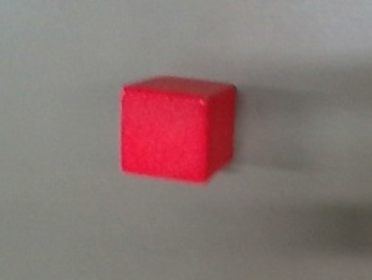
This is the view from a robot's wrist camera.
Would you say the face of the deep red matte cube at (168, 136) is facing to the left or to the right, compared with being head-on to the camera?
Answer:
left
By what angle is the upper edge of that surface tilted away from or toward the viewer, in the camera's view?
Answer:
toward by 16 deg
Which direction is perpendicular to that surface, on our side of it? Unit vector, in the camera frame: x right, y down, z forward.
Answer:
[-0.38, 0.25, -0.89]
